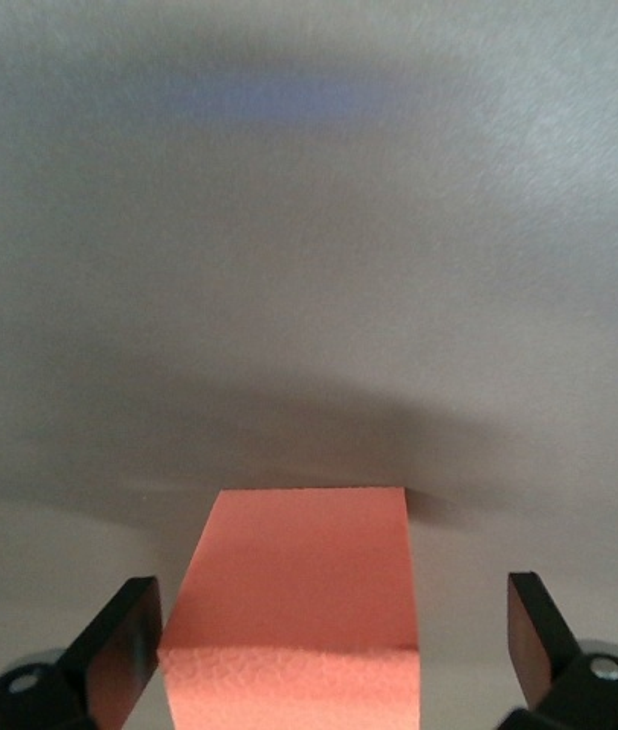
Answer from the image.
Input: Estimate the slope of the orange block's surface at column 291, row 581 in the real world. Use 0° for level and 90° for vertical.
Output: 89°
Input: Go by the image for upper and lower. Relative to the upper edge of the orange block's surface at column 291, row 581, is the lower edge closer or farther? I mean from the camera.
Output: closer
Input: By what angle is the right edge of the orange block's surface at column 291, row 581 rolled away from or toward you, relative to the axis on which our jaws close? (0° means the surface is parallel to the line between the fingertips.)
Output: 1° toward me
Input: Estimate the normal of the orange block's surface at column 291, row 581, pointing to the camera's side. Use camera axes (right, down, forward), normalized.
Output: x=-0.07, y=-0.92, z=-0.39
